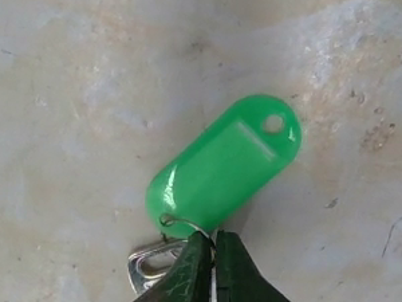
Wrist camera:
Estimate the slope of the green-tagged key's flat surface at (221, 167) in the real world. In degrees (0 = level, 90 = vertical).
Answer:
2 degrees
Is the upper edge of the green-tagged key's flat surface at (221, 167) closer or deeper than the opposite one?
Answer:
Closer
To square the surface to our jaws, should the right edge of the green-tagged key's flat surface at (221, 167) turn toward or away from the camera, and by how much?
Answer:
Turn it 1 degree away from the camera
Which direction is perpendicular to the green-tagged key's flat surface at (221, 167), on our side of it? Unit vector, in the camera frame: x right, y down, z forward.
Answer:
x=-0.06, y=0.40, z=-0.92
